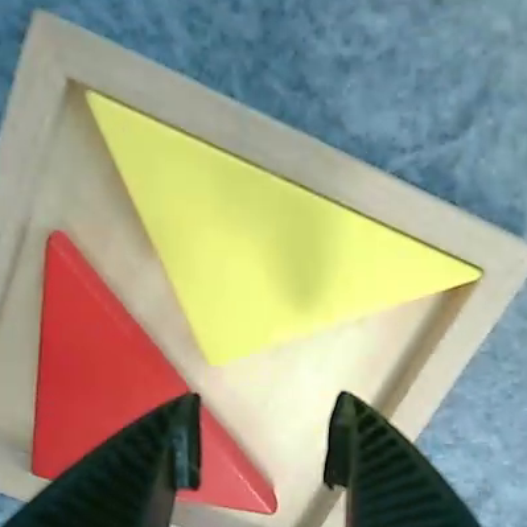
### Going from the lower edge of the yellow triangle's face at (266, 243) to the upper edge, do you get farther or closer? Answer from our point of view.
closer

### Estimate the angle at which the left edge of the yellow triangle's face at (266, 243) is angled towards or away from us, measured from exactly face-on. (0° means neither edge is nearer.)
towards by 3°

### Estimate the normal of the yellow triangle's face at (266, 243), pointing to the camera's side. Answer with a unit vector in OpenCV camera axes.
(0.04, 0.32, -0.95)

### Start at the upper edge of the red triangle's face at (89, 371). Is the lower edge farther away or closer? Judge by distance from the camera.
farther away

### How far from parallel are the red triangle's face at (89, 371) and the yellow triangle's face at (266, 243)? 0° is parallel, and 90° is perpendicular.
1°

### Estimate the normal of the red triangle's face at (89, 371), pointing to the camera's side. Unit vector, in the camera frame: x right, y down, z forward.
(0.02, 0.32, -0.95)

